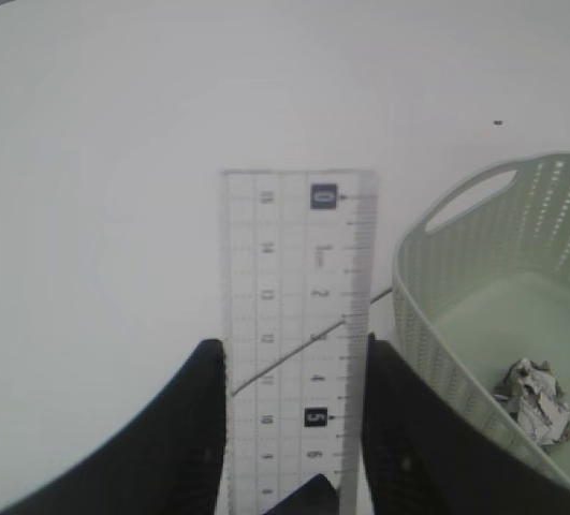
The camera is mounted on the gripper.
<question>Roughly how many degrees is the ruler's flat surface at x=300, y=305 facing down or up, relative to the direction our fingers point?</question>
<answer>up by 4 deg</answer>
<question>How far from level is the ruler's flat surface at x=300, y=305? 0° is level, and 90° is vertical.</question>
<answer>56 deg</answer>
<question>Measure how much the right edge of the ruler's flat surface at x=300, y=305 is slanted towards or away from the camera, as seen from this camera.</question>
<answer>away by 5 deg</answer>
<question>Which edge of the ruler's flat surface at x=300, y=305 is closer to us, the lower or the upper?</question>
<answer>upper</answer>
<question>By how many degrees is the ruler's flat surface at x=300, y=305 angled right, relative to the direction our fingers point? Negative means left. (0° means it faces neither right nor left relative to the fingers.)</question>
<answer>4</answer>
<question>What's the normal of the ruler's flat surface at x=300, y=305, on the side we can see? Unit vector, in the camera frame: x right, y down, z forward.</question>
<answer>[0.06, 0.32, -0.94]</answer>
